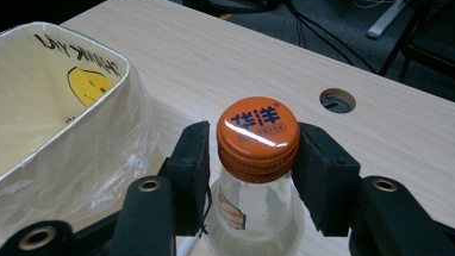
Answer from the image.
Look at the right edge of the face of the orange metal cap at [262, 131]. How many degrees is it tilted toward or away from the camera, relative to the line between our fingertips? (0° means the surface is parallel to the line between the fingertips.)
0°
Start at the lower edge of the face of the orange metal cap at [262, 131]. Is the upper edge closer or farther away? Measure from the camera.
Farther away
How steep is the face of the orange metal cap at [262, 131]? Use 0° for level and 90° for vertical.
6°
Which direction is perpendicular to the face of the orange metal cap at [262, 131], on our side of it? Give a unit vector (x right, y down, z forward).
x=0.01, y=-0.68, z=-0.74
